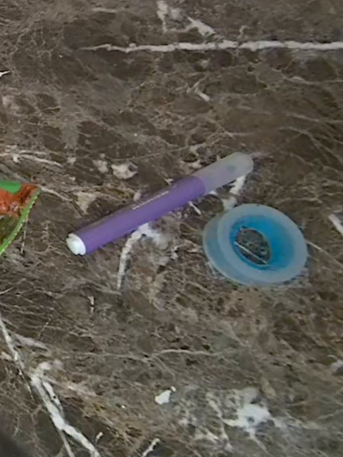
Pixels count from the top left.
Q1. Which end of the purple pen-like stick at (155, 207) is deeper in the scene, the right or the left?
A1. Right.

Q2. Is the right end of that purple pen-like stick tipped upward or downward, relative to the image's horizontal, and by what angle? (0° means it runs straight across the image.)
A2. Up by 27 deg.

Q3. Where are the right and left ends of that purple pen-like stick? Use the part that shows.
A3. (253, 158) and (70, 249)

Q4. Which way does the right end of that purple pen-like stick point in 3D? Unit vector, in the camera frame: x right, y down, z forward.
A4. x=0.77, y=-0.48, z=0.43

